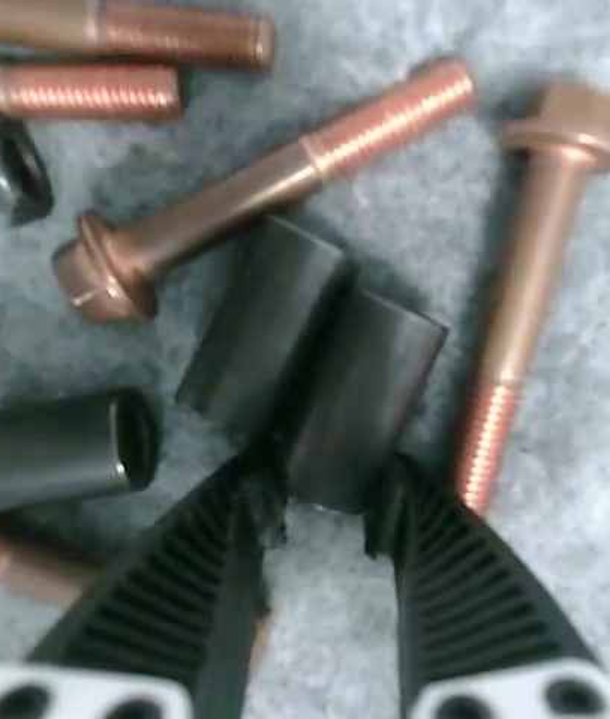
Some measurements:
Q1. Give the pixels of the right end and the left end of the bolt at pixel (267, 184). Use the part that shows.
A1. (470, 74) and (63, 292)

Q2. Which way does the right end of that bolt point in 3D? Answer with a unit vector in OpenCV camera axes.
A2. [0.88, -0.47, -0.09]

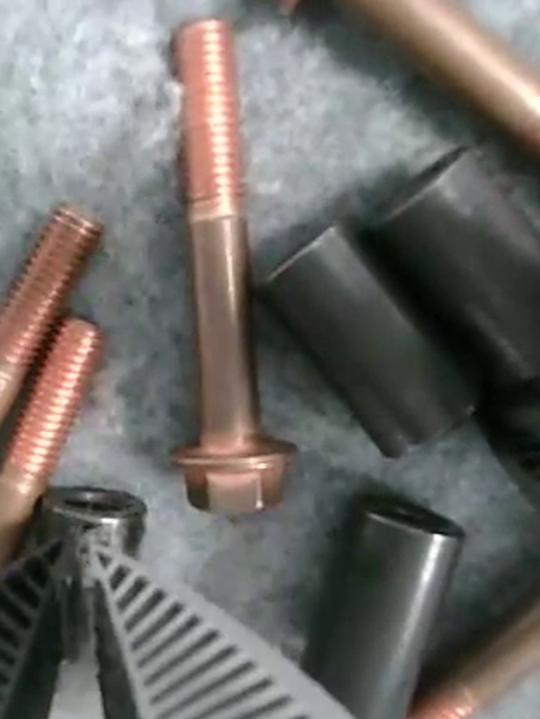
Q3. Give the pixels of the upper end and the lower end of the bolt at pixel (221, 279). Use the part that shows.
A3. (203, 19) and (238, 514)

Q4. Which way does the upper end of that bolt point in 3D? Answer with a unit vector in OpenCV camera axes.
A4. [-0.07, -0.99, -0.13]

